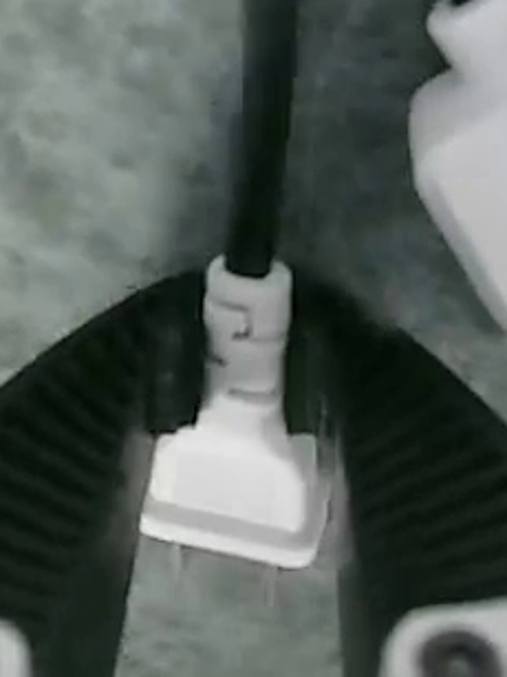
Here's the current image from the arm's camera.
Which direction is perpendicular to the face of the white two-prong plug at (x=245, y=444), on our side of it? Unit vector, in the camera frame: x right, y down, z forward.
[-0.13, 0.56, -0.82]
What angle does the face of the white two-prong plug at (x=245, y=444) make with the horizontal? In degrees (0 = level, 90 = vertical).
7°
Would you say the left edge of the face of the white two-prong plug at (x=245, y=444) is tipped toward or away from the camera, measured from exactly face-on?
away from the camera
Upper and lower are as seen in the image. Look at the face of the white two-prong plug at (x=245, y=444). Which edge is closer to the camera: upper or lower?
the upper edge
